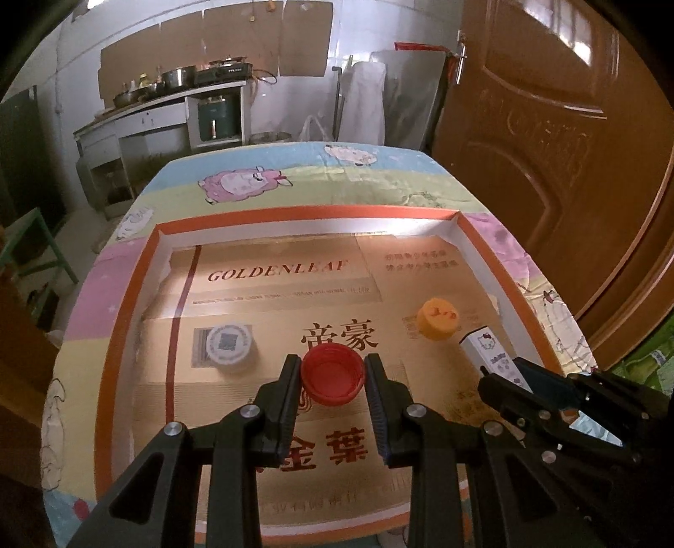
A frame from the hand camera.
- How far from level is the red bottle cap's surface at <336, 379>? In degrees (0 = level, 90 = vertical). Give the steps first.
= Normal (right, down, forward): (0.08, -0.57, -0.82)
Up: (0.09, -0.71, -0.70)
Result: 11 deg
